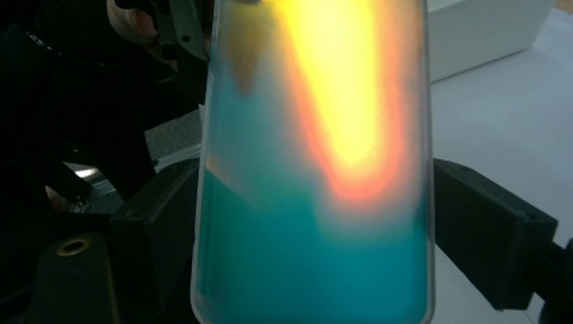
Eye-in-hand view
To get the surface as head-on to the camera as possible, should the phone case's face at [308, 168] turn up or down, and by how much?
turn it down by 6°
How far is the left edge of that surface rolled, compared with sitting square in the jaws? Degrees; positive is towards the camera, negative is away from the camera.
0
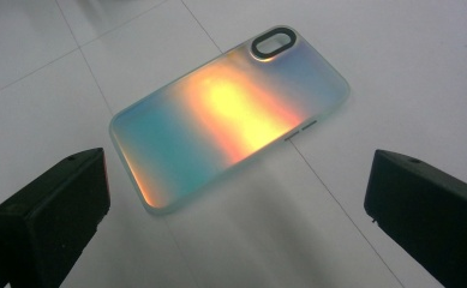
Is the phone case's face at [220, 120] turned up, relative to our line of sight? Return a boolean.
true
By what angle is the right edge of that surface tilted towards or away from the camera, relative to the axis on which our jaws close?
towards the camera by 6°
